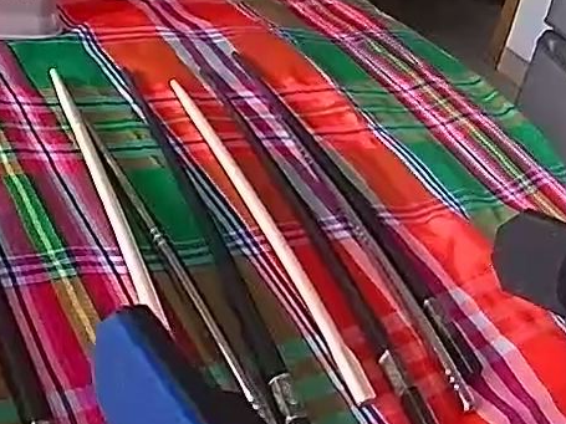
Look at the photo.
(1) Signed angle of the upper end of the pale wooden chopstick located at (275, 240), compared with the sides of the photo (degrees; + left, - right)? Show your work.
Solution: Ends: upper (171, 81); lower (366, 405)
Result: 31
